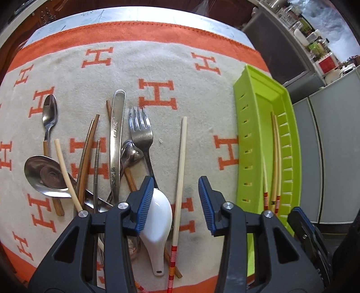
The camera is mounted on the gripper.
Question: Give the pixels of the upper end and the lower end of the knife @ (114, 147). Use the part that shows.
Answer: (120, 89) and (116, 204)

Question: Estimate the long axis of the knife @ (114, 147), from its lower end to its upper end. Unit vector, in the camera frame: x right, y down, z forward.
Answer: [-0.08, -0.97, 0.24]

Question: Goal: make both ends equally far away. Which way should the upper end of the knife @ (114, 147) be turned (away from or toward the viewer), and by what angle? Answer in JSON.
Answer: {"turn": "toward", "degrees": 17}

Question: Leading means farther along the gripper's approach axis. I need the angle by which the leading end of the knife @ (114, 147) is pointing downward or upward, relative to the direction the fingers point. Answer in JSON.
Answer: {"direction": "up", "degrees": 58}

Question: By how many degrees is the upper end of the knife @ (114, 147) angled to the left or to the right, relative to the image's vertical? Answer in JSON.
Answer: {"direction": "right", "degrees": 2}

